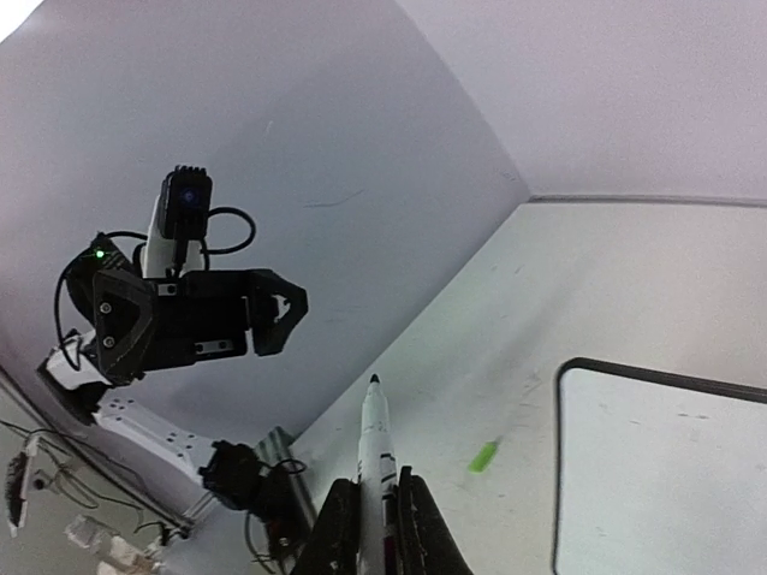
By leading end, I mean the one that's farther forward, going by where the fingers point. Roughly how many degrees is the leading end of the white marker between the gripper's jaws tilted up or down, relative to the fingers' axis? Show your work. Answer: Ends: upper (377, 375); lower (378, 574)
Axis, lower to upper (right, down, forward): [-0.02, -0.33, 0.94]
Fingers: [-0.02, -0.44, 0.90]
Result: 7 degrees down
